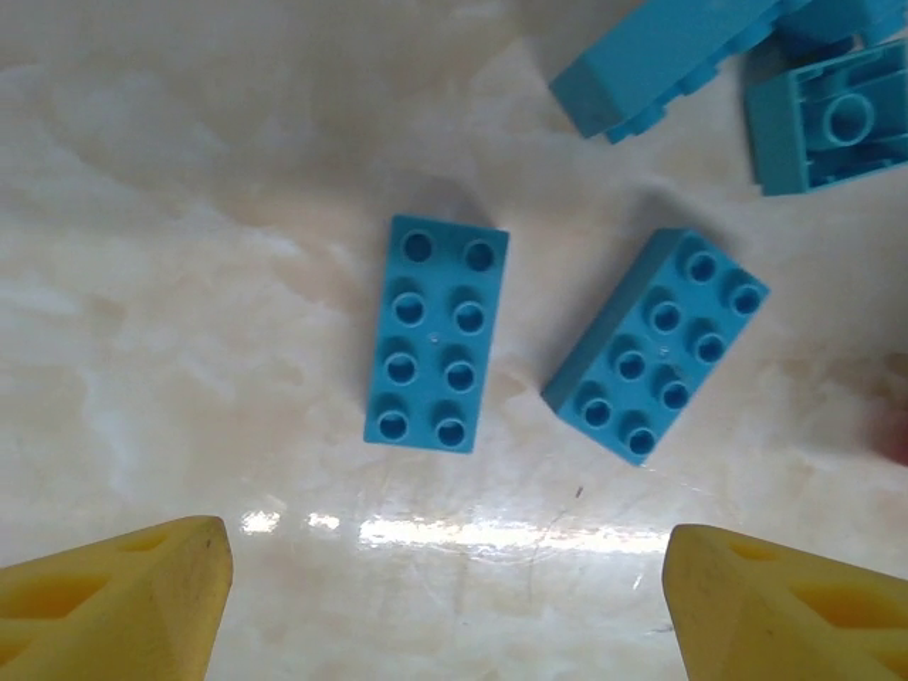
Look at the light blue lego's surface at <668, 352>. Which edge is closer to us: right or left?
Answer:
The left edge
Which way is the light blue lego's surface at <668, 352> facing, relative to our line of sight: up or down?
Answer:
Down
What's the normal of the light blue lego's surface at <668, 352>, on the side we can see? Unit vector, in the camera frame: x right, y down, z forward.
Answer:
[0.11, 0.17, -0.98]
